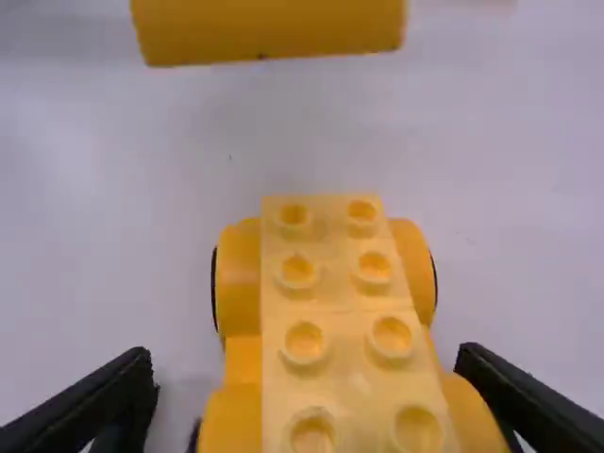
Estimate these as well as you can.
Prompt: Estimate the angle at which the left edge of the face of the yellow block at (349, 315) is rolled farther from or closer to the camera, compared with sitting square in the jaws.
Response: 2° closer to the camera

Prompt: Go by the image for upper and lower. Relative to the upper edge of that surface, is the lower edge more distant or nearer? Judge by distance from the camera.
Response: nearer

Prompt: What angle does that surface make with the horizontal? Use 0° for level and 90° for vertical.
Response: 1°

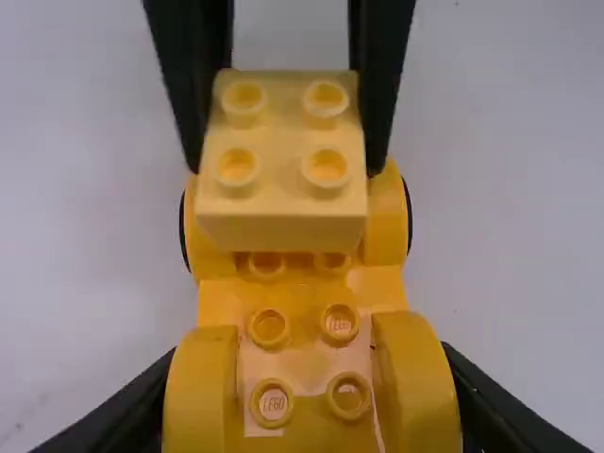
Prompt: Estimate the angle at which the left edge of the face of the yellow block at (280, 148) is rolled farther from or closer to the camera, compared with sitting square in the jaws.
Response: 2° closer to the camera

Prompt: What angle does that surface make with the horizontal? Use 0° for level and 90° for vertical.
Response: 7°

